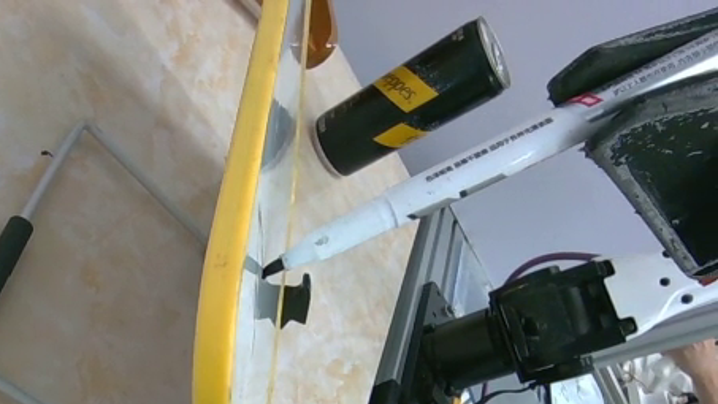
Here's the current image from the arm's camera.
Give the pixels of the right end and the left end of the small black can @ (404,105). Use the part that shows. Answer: (499,47) and (320,156)
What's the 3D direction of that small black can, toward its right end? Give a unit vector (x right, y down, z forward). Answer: [0.83, -0.42, -0.36]
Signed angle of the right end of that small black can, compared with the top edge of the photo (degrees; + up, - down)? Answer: 31
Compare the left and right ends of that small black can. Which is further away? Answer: left
